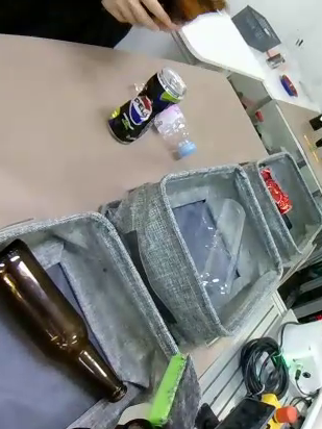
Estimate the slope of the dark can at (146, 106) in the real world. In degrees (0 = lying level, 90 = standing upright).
86 degrees

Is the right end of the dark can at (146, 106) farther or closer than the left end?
closer

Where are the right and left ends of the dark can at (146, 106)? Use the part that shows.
(179, 75) and (115, 137)

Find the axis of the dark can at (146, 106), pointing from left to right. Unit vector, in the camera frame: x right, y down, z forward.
(0.64, -0.48, -0.61)

